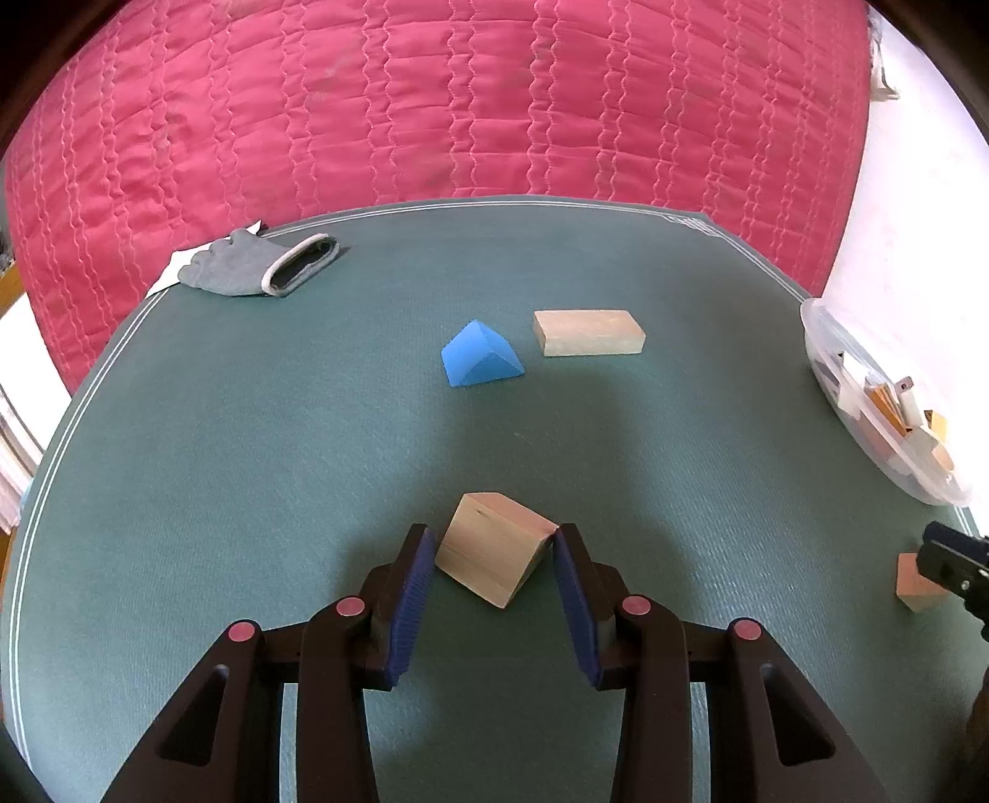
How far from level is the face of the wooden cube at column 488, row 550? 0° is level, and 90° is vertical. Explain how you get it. Normal (right, down, forward): (-0.35, -0.03, -0.94)
Up: (0.03, -0.70, -0.71)
Result: 47°
